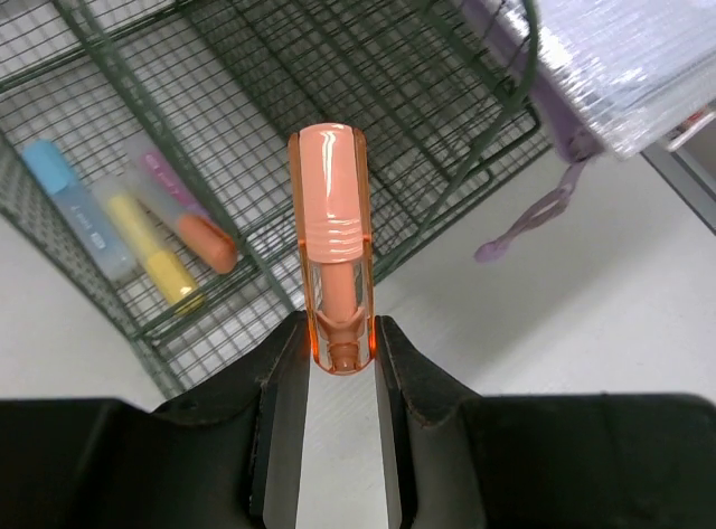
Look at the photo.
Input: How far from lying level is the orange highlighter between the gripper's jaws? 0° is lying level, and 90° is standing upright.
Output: 11°
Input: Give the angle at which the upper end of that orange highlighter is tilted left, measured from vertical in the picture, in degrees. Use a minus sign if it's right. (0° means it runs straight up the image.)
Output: 5
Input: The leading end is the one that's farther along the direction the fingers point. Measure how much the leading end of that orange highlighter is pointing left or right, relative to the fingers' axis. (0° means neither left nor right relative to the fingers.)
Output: Left by 6°
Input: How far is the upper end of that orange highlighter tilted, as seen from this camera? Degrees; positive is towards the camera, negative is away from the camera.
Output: -6
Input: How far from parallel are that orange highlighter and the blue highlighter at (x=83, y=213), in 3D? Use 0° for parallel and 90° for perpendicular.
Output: 32°
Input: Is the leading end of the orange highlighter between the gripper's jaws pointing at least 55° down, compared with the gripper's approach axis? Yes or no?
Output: No
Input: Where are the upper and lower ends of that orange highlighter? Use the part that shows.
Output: (x=325, y=123) and (x=348, y=375)
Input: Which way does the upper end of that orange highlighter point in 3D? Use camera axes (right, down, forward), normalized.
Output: [-0.09, -0.99, 0.07]
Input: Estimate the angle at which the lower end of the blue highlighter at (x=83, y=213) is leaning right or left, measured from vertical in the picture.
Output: Right by 36°
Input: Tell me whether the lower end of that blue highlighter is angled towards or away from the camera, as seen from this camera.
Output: Towards
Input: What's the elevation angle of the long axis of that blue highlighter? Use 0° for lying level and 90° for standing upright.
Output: 3°
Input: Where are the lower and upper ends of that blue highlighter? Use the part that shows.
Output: (x=127, y=276) and (x=31, y=142)
